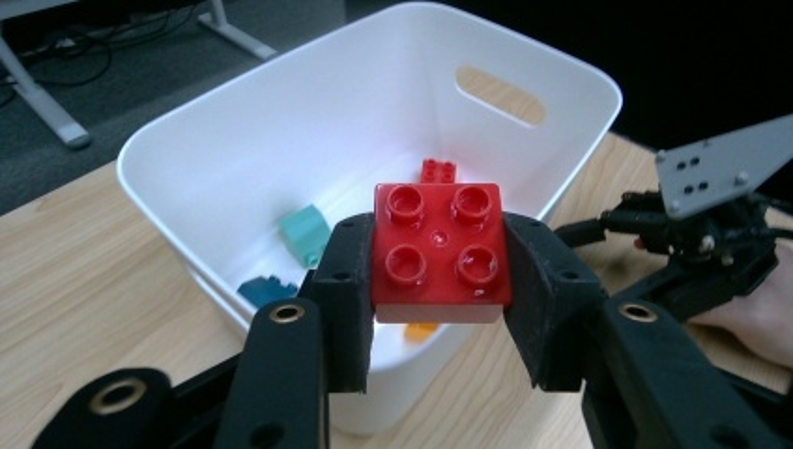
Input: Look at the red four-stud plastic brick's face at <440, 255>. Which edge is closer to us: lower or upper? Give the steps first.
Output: Normal (right, down, forward): x=0.03, y=-0.46, z=-0.89
Result: the lower edge
